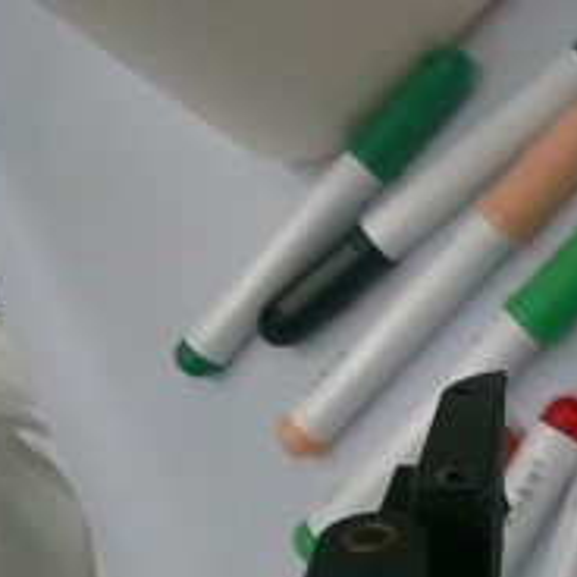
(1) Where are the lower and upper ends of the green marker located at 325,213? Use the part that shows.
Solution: 184,372 and 466,55
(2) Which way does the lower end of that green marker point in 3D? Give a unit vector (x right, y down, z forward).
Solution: x=-0.64, y=0.74, z=0.21
